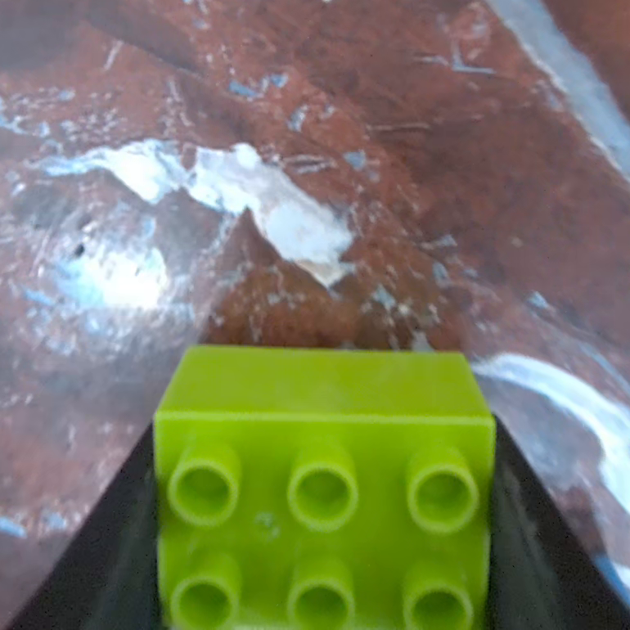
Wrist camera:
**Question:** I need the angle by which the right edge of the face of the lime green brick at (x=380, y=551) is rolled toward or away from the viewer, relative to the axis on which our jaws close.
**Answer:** toward the viewer by 1°

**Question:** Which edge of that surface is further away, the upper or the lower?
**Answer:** the lower edge

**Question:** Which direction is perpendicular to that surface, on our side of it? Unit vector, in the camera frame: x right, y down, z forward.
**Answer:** (-0.02, 0.31, -0.95)

